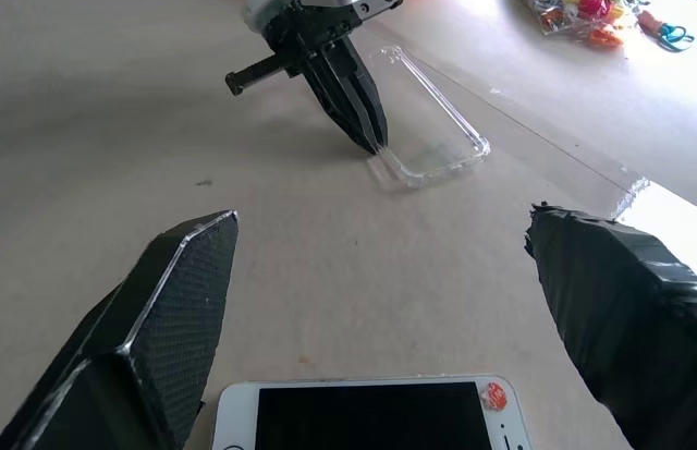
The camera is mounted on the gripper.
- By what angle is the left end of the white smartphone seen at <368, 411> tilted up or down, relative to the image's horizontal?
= down by 1 degree
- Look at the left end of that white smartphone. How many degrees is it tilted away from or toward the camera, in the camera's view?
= toward the camera by 5 degrees
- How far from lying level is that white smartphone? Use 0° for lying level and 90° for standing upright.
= 2 degrees
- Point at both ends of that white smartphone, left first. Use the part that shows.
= <216, 411> and <524, 408>
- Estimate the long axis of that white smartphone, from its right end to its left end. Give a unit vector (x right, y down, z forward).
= x=-1.00, y=0.00, z=-0.05
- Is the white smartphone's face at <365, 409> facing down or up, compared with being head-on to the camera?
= up
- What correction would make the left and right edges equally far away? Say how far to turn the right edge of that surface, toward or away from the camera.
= turn it toward the camera by 4 degrees
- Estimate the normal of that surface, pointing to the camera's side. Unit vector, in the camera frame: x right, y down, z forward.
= x=0.04, y=-0.63, z=-0.78
